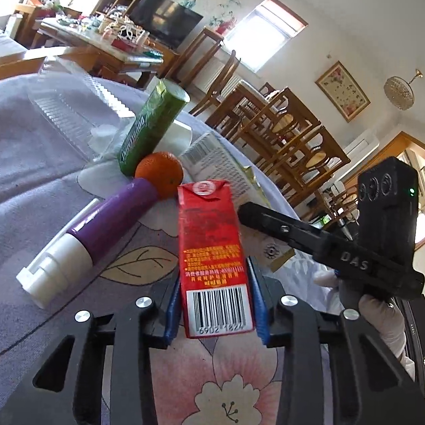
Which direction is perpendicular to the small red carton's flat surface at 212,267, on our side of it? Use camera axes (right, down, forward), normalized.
(-0.01, -0.52, -0.85)

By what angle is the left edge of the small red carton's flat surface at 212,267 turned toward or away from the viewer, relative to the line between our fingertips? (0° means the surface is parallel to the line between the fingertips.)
0°

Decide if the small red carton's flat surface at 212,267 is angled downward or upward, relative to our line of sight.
up

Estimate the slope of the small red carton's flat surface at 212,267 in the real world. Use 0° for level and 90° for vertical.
39°

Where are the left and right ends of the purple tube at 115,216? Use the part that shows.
80,250 and 152,184

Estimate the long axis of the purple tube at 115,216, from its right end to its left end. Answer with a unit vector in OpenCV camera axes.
(-0.30, 0.52, -0.80)

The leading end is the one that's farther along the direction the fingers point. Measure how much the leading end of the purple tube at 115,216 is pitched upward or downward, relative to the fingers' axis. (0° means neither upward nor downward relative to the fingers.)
18° up

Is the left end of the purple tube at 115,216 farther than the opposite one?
no

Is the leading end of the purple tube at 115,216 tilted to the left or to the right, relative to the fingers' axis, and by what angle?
17° right

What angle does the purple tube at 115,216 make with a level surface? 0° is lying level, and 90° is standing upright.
0°

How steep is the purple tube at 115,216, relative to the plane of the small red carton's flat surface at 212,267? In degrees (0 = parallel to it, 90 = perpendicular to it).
25°

